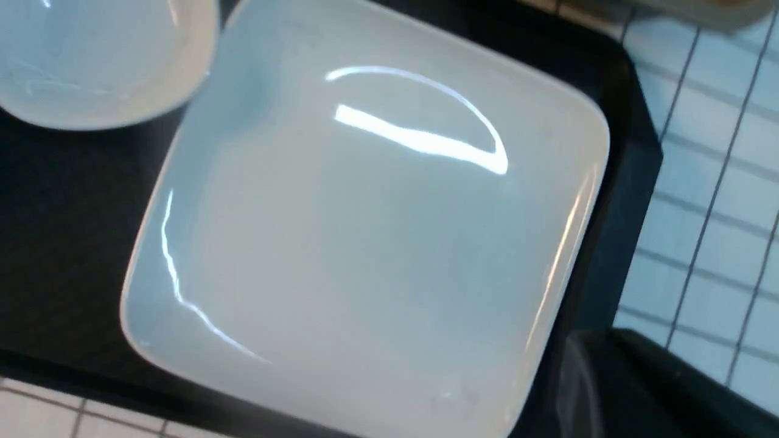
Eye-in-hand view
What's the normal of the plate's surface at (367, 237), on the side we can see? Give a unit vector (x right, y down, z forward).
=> [0.08, -0.02, -1.00]
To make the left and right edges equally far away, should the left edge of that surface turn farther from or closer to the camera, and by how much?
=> Turn it 2° farther from the camera.
